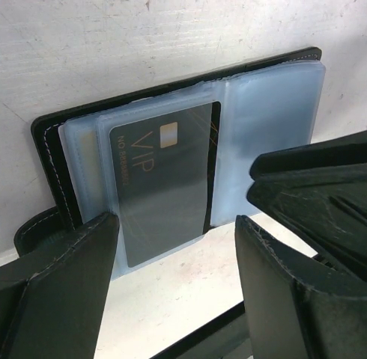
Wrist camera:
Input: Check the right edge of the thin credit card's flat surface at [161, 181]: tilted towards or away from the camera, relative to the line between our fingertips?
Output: away
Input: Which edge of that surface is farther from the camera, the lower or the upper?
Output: lower
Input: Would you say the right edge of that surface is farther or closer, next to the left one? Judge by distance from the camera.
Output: farther
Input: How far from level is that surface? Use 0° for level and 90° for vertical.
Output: 3 degrees
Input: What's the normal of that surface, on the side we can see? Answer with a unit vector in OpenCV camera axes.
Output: x=0.52, y=0.51, z=-0.69
